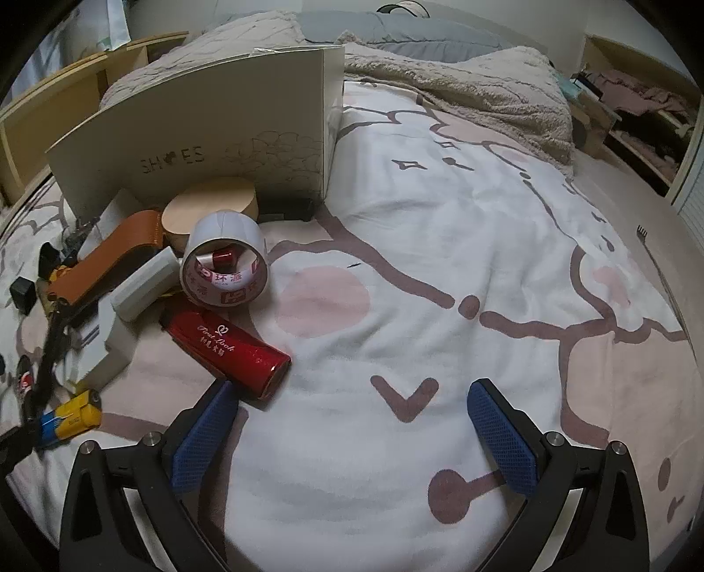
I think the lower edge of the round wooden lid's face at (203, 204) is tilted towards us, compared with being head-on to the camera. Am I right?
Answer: Yep
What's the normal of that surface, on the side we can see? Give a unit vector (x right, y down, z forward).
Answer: x=0.09, y=-0.61, z=-0.79
